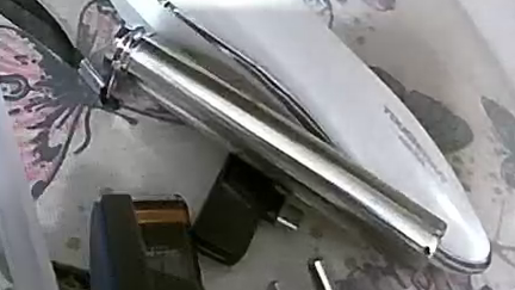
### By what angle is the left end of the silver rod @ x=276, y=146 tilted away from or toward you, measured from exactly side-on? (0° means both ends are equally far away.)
toward by 4 degrees

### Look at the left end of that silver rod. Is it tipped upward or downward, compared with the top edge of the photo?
up

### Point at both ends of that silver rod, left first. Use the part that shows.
x=111, y=44 and x=439, y=247

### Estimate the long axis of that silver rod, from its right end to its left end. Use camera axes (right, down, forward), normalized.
[-0.85, -0.52, -0.04]

